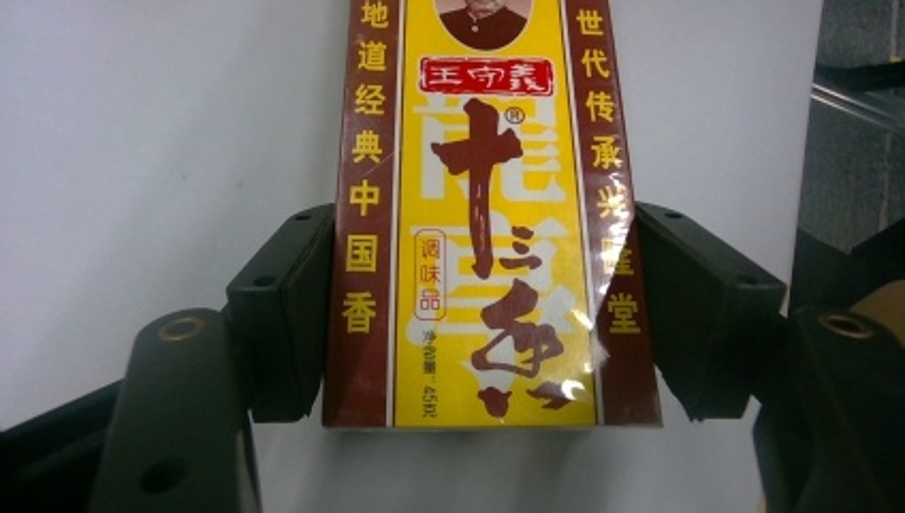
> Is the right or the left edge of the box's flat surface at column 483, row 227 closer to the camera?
Left.
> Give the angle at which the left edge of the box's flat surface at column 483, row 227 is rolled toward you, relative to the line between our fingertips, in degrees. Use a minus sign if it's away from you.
4
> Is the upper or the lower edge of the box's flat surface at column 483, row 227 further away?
Upper.
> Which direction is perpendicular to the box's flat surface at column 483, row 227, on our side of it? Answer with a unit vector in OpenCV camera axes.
x=0.08, y=-0.30, z=-0.95
